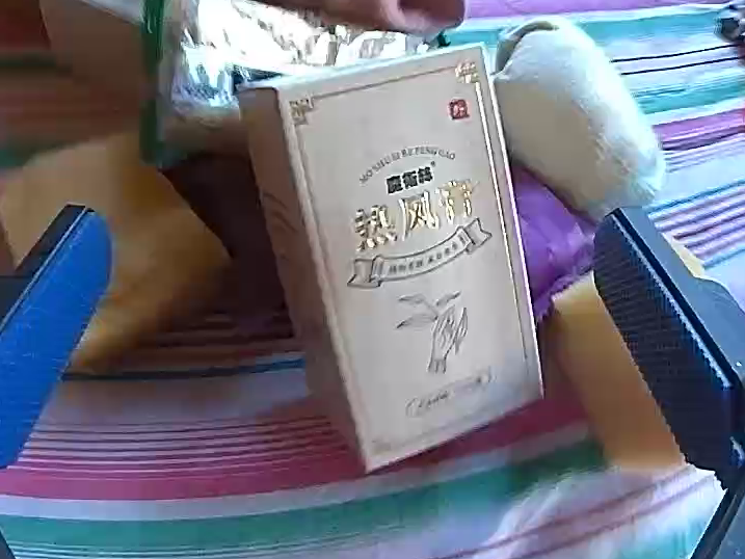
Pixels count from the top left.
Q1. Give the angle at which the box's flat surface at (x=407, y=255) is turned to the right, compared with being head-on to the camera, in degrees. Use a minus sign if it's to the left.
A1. 27

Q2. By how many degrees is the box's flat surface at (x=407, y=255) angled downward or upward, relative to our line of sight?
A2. downward by 14 deg

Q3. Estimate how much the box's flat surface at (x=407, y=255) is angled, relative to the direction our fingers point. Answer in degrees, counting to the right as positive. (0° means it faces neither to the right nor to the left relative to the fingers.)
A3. 22

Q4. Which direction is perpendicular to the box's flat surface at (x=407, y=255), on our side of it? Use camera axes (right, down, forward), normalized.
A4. [0.39, 0.26, -0.88]

